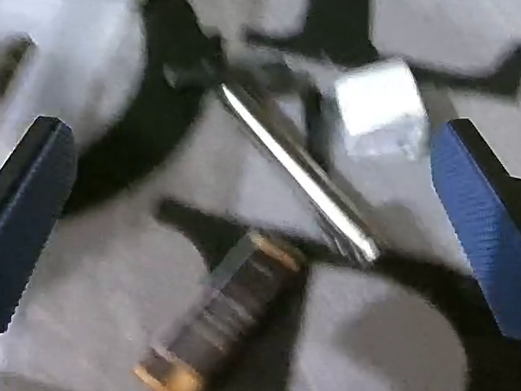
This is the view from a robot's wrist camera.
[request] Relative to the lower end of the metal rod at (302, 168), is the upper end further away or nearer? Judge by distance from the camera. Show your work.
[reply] Ends: upper (229, 74); lower (376, 259)
Axis, lower to upper (right, down, forward): (-0.54, -0.76, 0.36)
Result: Further away
